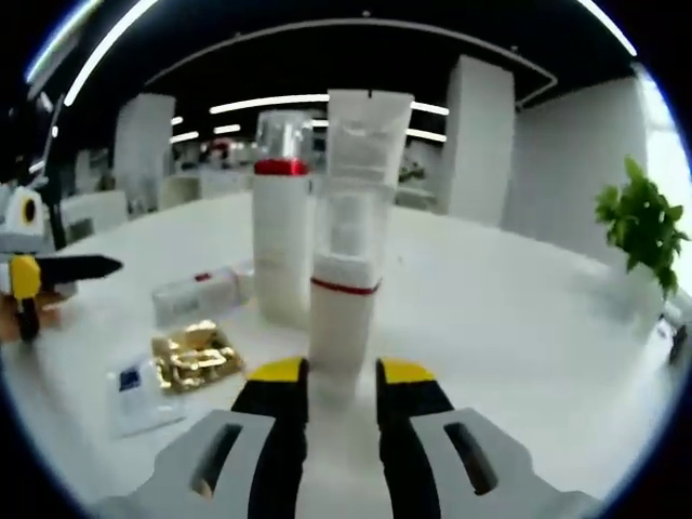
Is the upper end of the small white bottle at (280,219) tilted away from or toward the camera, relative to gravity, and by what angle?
away by 4 degrees
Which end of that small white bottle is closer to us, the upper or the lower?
upper
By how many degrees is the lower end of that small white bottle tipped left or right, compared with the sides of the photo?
left by 1 degree
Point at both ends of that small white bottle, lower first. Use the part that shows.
(283,328) and (287,110)
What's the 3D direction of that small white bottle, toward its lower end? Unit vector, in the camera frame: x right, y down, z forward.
[-0.08, 0.94, 0.33]
